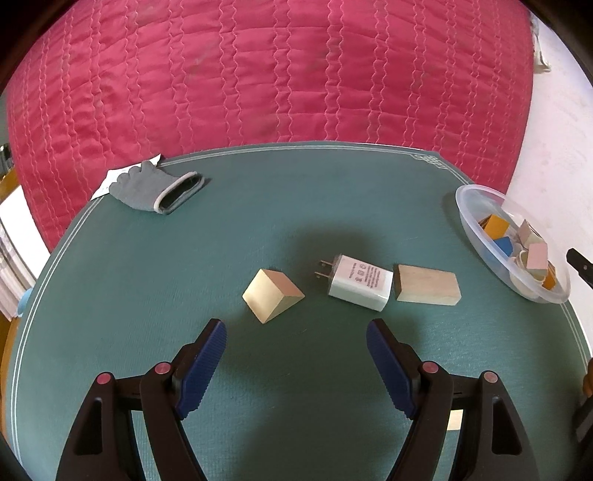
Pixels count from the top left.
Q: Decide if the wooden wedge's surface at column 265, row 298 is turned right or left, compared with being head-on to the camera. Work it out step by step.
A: Normal (right, down, forward): (-0.52, -0.24, -0.82)
Result: left
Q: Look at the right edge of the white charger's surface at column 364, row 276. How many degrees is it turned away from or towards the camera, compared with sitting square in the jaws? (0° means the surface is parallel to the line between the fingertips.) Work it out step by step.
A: Normal (right, down, forward): (0.02, -0.69, -0.72)
Line between the fingertips: (1.00, 0.01, 0.01)
Result: 0°
